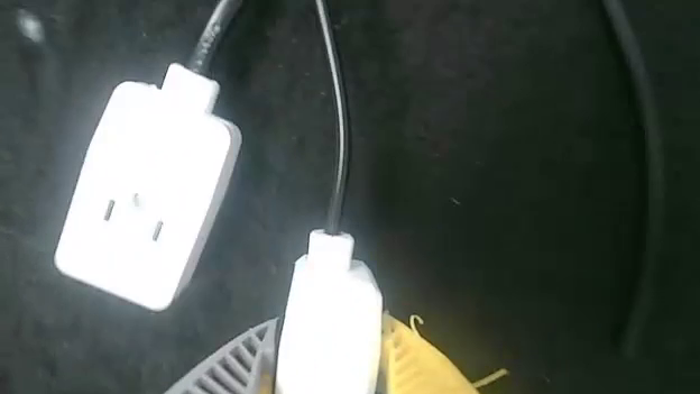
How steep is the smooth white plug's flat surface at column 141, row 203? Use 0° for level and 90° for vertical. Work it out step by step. Normal (right, down, forward): (0.07, 0.11, -0.99)
Up: (-0.03, 0.19, -0.98)
Result: 7 degrees
